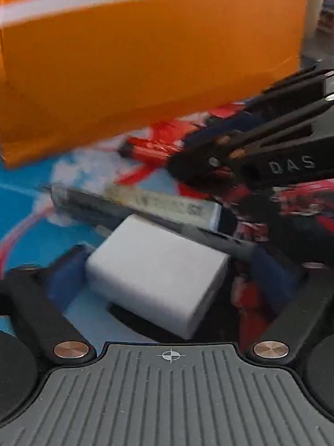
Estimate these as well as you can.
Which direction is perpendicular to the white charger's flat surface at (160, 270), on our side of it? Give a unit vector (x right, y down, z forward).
x=-0.06, y=-0.62, z=-0.78
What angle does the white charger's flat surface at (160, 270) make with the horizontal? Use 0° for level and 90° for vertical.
5°
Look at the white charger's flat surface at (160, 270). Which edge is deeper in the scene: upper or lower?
upper
